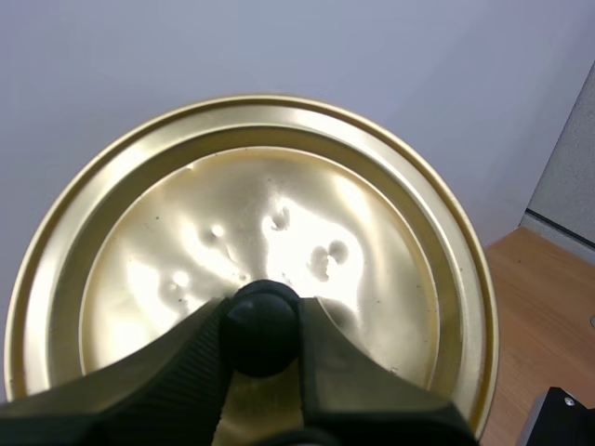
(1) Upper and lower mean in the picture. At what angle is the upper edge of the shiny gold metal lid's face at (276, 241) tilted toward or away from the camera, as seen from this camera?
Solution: 6 degrees away from the camera
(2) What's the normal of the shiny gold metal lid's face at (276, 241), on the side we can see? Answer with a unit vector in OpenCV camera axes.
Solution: x=0.01, y=-0.15, z=-0.99
